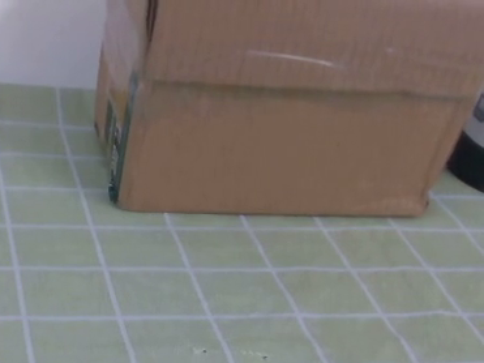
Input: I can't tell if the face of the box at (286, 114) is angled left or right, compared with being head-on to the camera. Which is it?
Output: right
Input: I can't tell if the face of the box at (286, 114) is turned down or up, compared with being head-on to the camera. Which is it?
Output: down
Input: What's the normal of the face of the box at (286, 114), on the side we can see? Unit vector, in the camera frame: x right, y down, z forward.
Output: [0.21, 0.59, -0.78]
